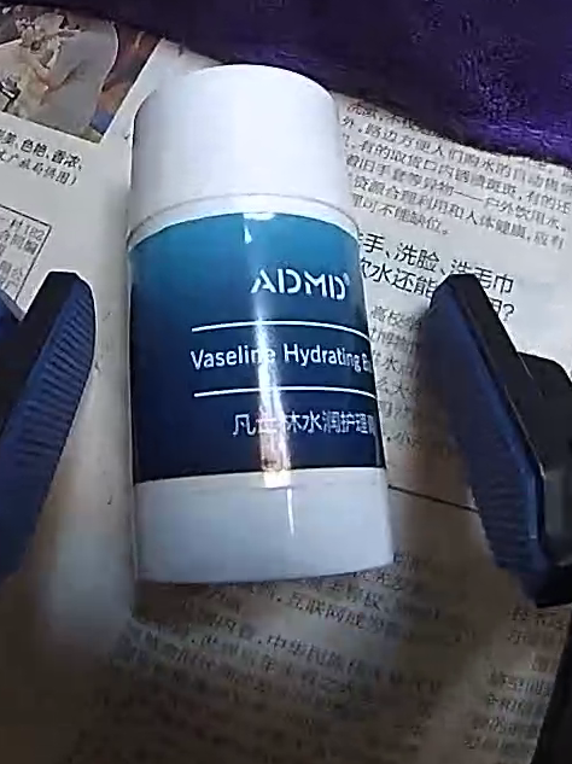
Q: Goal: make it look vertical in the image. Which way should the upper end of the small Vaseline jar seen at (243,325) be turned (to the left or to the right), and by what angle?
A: turn it 5 degrees right
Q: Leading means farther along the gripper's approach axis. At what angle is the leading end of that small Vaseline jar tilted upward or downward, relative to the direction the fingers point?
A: 42 degrees up
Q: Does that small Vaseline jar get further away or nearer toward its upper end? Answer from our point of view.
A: further away
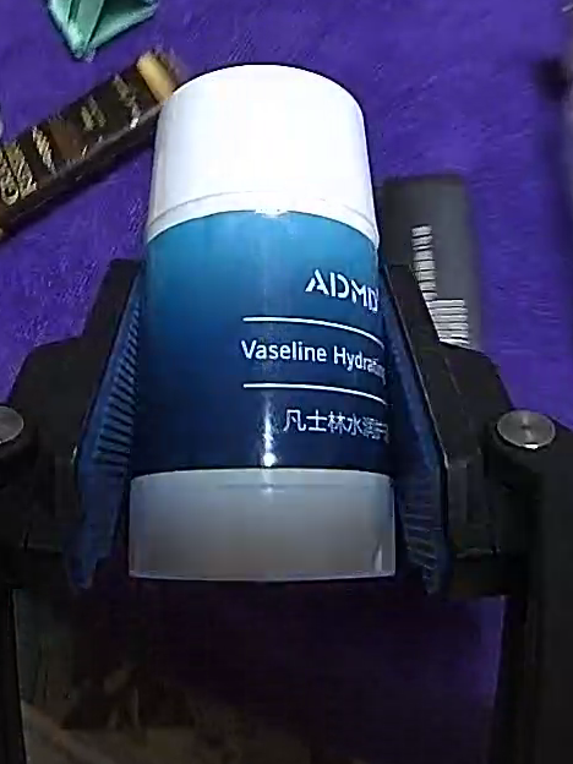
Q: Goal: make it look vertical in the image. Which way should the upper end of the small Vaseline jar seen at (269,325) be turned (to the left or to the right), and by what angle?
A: turn it 1 degree left
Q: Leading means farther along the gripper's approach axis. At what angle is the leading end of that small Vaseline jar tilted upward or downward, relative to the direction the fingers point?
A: 45 degrees up
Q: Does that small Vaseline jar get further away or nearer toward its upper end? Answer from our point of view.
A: further away
